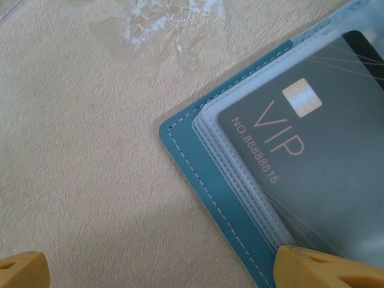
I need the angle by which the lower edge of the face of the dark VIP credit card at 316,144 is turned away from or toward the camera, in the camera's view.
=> 6° toward
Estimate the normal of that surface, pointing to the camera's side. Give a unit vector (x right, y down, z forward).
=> [-0.01, -0.10, -1.00]
